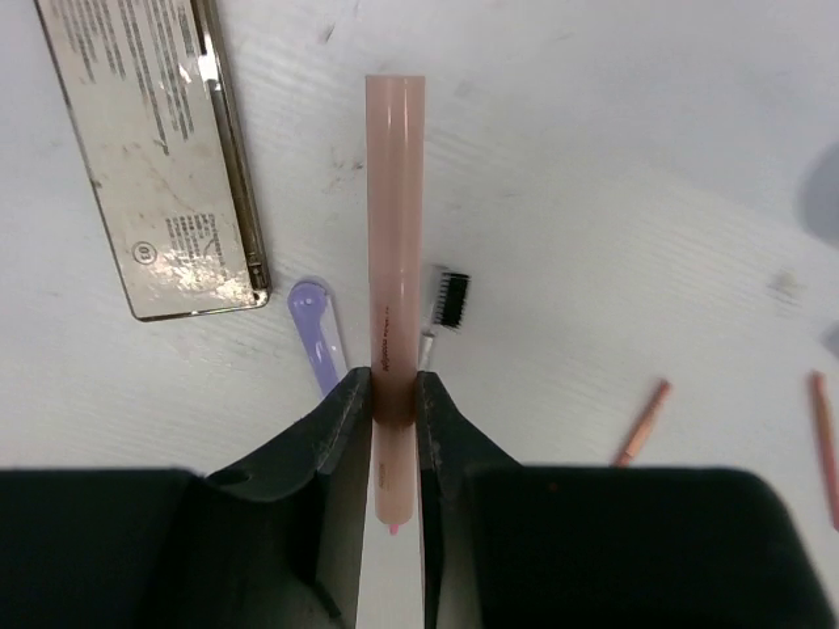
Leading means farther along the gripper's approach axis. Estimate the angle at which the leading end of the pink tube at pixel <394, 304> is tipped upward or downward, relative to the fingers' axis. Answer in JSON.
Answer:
{"direction": "up", "degrees": 62}
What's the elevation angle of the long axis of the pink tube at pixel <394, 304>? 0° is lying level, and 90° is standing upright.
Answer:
3°
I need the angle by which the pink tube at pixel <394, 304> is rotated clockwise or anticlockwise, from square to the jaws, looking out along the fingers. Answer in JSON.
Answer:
{"direction": "clockwise", "degrees": 1}
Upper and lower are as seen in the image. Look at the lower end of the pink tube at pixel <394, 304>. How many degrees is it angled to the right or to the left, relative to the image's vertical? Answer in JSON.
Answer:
{"direction": "left", "degrees": 1}
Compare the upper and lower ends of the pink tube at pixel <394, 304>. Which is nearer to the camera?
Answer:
upper
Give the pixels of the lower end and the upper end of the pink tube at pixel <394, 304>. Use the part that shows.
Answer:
<391, 524> and <396, 77>
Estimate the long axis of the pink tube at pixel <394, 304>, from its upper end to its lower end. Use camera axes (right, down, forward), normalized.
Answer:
[-0.03, 0.93, 0.37]
